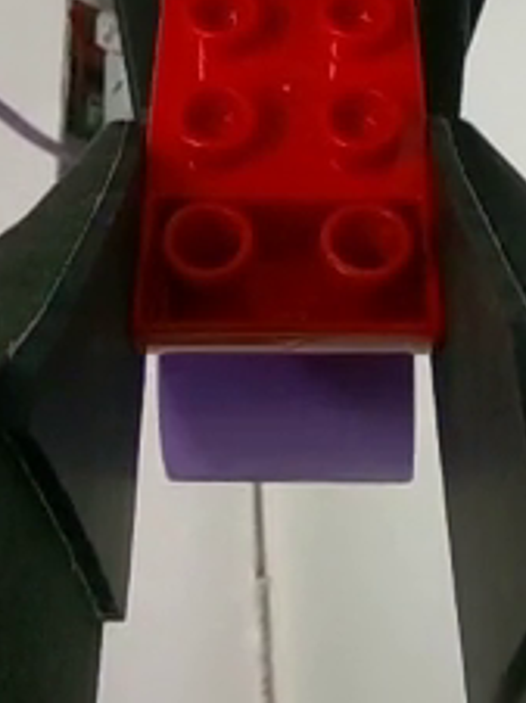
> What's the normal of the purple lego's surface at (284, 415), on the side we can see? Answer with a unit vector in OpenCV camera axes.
x=0.03, y=0.77, z=-0.64
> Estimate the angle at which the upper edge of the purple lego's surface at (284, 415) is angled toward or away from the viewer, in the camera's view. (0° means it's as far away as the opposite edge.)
53° toward
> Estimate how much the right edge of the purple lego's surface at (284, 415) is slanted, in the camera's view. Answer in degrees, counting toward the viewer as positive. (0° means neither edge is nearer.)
-4
